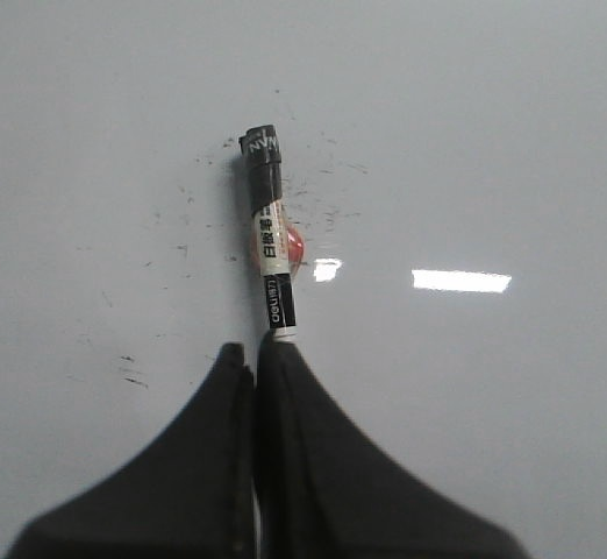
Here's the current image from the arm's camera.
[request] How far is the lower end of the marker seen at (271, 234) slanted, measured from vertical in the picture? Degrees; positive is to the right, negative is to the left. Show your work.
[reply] Ends: lower (283, 341); upper (259, 126)
Result: 6
